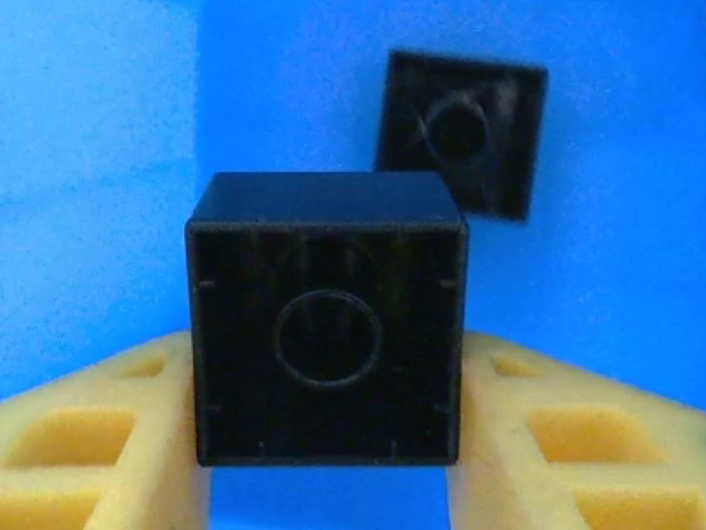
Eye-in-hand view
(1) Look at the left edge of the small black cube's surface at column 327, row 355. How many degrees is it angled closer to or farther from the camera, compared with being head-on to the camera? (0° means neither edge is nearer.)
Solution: 0°
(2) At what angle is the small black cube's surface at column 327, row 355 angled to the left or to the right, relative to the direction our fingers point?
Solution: 0°
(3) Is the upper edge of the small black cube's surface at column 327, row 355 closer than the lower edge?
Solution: yes
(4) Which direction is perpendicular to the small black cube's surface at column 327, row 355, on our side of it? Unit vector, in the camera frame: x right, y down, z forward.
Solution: [0.04, 0.33, -0.94]
